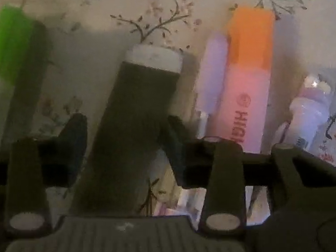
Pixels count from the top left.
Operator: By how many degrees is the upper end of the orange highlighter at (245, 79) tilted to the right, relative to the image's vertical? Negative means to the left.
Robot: 7
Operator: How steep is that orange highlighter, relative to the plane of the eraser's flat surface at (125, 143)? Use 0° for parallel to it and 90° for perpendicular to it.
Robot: 2°
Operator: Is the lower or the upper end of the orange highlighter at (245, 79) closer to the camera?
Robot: The lower end
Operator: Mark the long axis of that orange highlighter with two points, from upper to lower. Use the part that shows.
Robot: (252, 7) and (234, 150)
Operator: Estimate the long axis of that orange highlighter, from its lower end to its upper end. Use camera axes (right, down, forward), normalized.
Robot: [0.22, -0.94, 0.25]
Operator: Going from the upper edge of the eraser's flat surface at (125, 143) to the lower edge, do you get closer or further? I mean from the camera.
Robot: Closer
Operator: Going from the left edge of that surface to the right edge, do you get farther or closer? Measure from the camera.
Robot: Closer
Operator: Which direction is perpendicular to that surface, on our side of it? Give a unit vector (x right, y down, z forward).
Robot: [-0.12, -0.25, -0.96]
